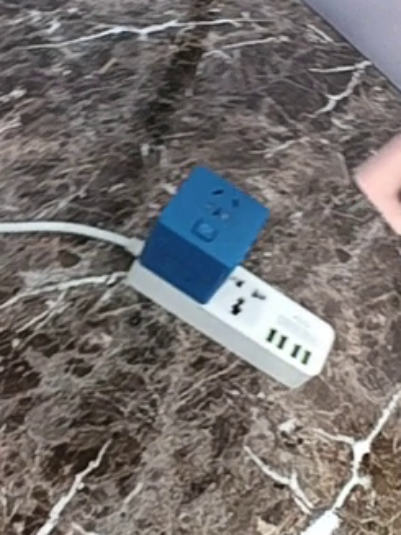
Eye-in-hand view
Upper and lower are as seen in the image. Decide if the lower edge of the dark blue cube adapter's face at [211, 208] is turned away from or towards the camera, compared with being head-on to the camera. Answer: towards
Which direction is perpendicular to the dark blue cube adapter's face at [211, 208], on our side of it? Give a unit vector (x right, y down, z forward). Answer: x=0.31, y=-0.45, z=-0.84
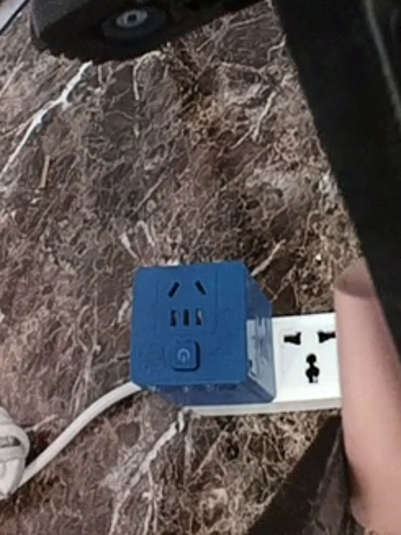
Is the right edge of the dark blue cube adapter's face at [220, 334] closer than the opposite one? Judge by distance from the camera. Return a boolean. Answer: true
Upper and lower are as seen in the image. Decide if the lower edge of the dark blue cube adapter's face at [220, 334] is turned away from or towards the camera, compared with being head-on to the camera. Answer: towards
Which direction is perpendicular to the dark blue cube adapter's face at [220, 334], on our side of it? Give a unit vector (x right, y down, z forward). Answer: x=-0.31, y=-0.38, z=-0.87
